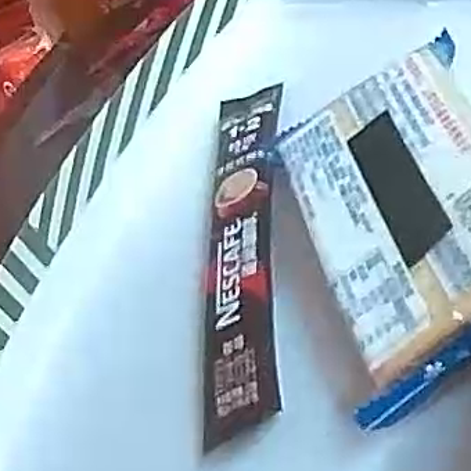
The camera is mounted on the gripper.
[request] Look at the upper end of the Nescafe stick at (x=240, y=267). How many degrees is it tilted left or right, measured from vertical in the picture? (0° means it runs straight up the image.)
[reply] right by 1 degree
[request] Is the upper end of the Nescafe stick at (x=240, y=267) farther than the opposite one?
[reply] yes
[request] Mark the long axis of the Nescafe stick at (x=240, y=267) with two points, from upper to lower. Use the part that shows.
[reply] (x=254, y=85) and (x=245, y=448)
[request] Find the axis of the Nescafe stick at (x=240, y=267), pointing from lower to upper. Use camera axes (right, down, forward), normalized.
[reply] [0.02, -0.70, 0.71]
